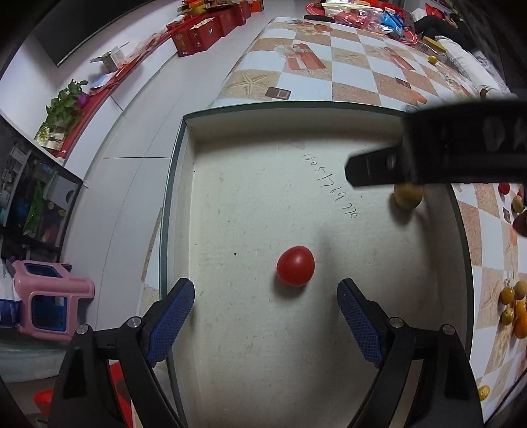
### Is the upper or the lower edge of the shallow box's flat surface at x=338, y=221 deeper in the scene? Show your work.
Normal (right, down, forward): x=-0.07, y=-0.34, z=-0.94
Result: Upper.

